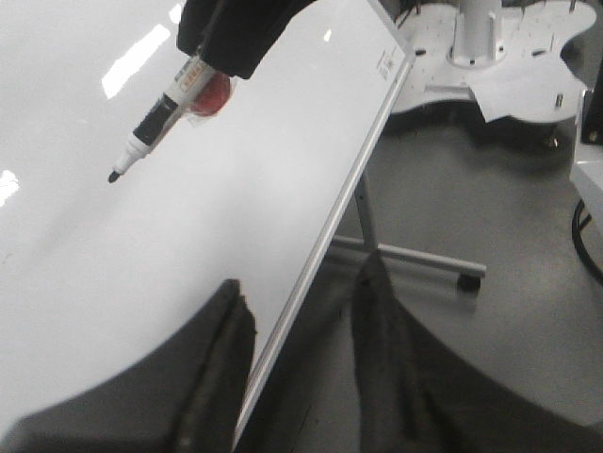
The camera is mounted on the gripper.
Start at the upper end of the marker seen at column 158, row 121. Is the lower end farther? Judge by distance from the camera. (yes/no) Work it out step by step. Ends: lower column 109, row 182; upper column 206, row 61
Axis, upper to lower (right, down, forward): x=-0.66, y=0.72, z=0.21
Result: Yes.
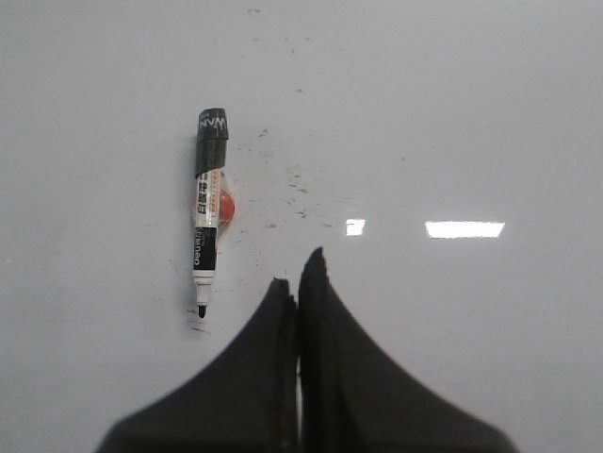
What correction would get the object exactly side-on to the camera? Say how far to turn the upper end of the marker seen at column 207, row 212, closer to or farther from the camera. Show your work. Ends: upper column 212, row 107; lower column 200, row 317
Axis, lower to upper (right, down, forward): x=0.04, y=-1.00, z=0.03
Result: Turn it 3° closer to the camera.
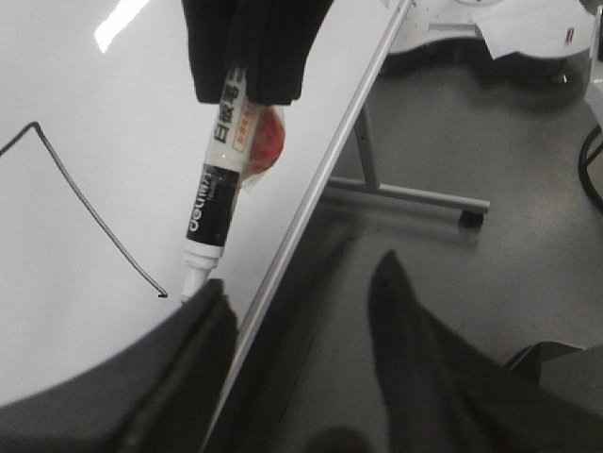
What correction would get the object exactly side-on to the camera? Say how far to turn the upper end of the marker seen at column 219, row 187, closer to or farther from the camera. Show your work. Ends: upper column 248, row 72; lower column 189, row 303
Axis, lower to upper (right, down, forward): x=0.26, y=-0.96, z=-0.10
Result: Turn it 4° farther from the camera.
